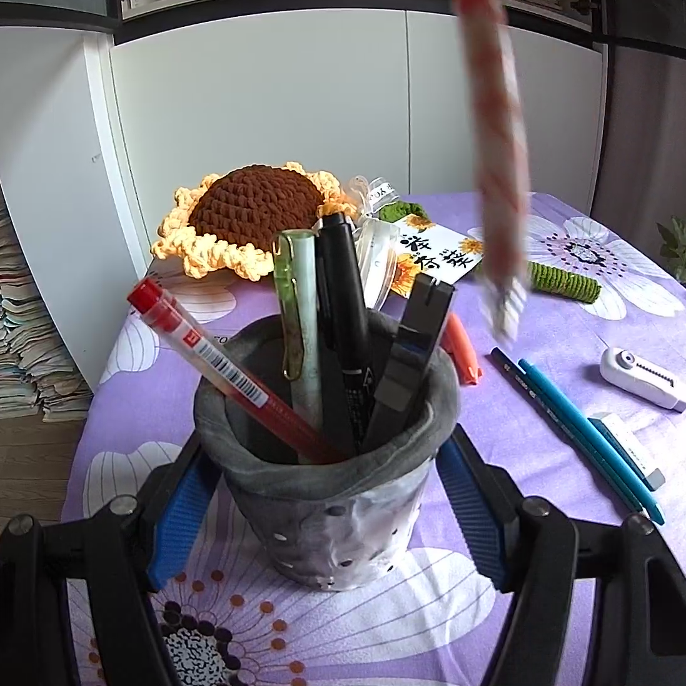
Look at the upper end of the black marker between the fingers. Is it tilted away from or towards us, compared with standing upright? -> Away.
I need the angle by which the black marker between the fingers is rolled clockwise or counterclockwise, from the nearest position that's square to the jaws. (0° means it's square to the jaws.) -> 10° CCW.
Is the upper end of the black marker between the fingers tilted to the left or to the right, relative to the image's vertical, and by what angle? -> 9° left.
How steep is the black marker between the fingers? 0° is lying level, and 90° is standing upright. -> 64°.
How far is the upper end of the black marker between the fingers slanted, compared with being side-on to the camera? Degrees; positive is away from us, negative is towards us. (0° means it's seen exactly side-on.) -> -14
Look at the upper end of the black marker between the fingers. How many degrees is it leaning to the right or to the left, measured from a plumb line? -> 8° left.
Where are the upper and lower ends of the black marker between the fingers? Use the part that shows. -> (329,214) and (367,447)
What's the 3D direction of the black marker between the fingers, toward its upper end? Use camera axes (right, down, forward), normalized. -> [-0.16, -0.96, -0.25]
